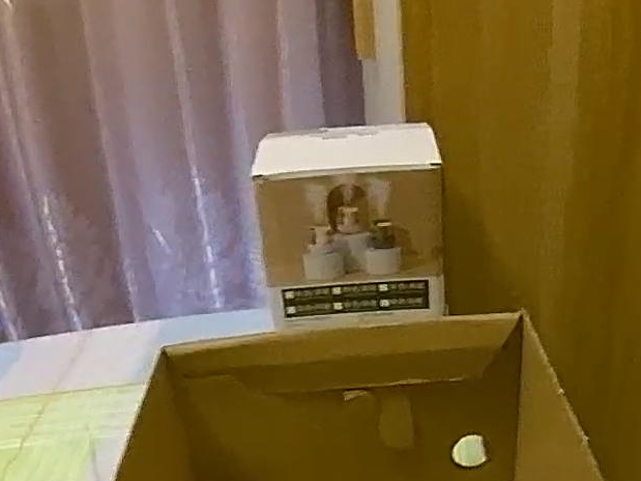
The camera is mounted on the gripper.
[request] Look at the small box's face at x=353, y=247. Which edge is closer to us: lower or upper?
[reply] upper
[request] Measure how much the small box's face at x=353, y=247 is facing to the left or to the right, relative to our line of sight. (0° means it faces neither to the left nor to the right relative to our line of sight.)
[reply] 0°
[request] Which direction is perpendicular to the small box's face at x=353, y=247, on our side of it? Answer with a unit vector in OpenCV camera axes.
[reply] (-0.03, 0.37, -0.93)
